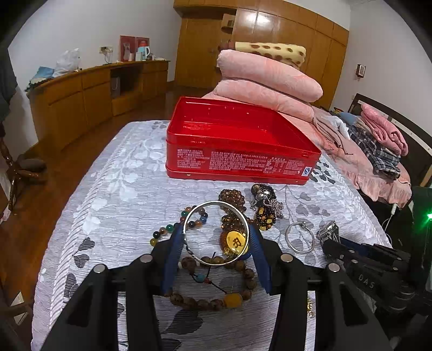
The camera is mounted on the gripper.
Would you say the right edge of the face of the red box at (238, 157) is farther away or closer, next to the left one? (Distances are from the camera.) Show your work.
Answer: Normal (right, down, forward): x=0.10, y=0.62, z=-0.78
Result: Farther away
